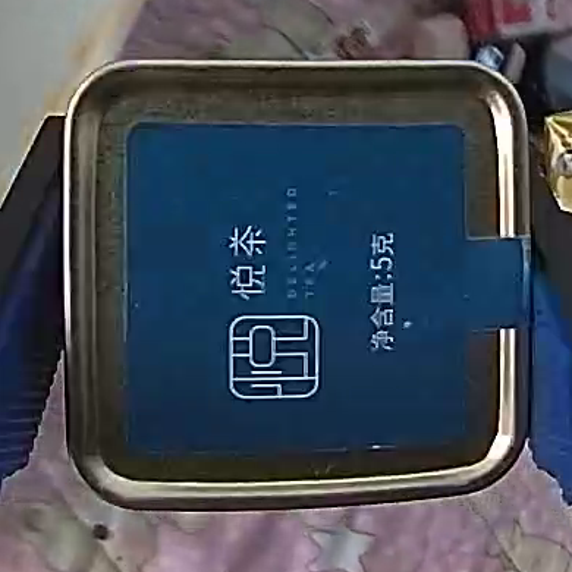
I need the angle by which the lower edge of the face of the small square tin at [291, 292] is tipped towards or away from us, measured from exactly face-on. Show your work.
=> Normal (right, down, forward): [0.07, 0.10, -0.99]
Result: Away by 6°.
